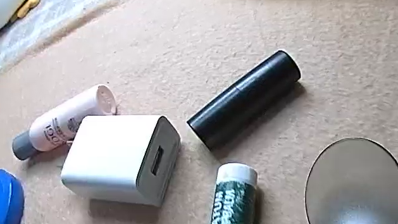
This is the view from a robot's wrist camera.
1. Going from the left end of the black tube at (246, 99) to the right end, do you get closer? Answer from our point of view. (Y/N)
N
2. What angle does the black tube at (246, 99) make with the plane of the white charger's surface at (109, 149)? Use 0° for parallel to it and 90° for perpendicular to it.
3 deg
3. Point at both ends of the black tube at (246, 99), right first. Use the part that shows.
(292, 59) and (202, 141)
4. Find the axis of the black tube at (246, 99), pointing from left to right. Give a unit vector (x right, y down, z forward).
x=0.73, y=-0.68, z=0.07
